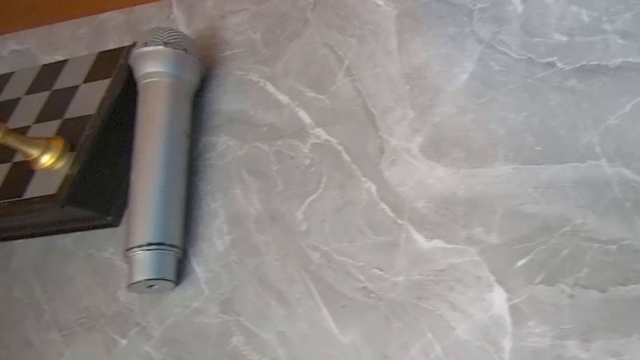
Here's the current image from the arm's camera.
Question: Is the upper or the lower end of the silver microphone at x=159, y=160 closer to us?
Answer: lower

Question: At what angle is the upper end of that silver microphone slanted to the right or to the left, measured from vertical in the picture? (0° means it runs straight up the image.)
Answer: 4 degrees right

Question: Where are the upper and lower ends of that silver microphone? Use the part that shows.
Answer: x=168, y=27 and x=150, y=292

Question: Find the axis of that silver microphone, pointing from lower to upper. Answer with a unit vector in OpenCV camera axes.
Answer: [-0.07, -0.86, 0.51]

